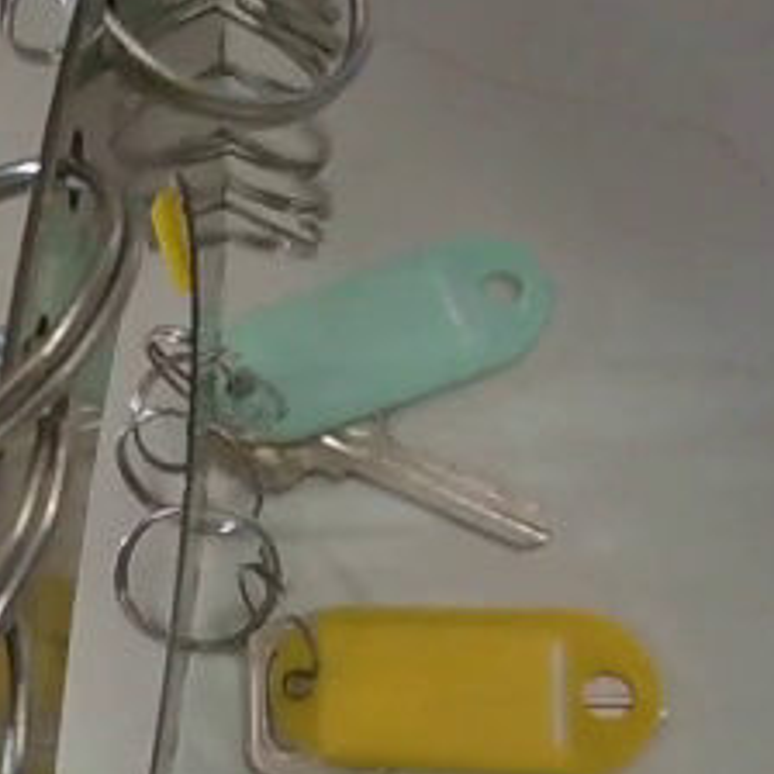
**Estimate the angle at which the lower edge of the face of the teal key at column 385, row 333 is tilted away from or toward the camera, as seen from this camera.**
24° toward

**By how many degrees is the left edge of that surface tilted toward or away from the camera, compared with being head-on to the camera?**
3° away

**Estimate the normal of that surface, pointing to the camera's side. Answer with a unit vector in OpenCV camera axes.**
(-0.05, -0.37, -0.93)

